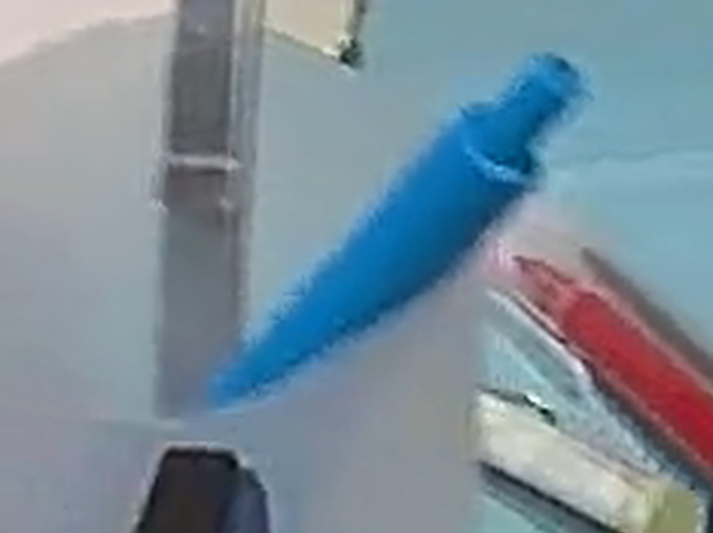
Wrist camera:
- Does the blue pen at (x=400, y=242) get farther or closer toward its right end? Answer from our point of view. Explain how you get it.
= Ends: right (x=578, y=72); left (x=221, y=410)
Axis, left to right (right, down, forward): [0.62, -0.59, -0.53]
Result: closer
